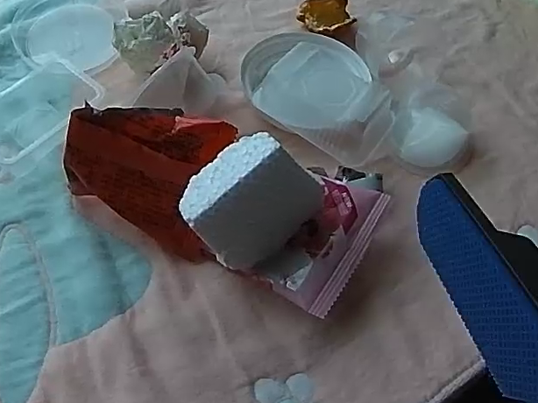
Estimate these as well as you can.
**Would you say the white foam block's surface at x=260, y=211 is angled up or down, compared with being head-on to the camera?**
down

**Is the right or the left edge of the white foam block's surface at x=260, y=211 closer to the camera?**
left

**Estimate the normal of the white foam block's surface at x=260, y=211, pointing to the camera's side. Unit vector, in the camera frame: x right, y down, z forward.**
[0.50, 0.58, -0.64]

